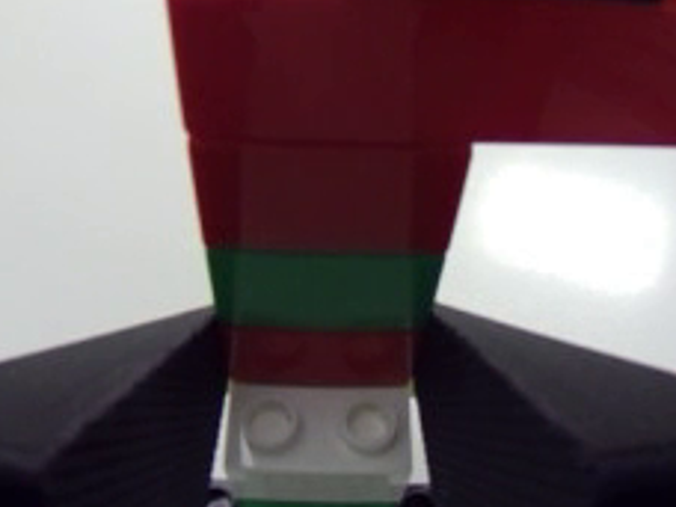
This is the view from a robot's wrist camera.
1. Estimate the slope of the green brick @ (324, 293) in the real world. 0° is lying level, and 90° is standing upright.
14°
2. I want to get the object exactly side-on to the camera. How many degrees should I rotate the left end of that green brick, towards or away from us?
turn it 2° away from us
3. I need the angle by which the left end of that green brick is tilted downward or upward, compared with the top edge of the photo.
2° up
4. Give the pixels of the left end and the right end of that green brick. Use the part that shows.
(207, 287) and (442, 296)
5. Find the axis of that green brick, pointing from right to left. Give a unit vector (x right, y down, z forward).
x=-1.00, y=-0.04, z=-0.06
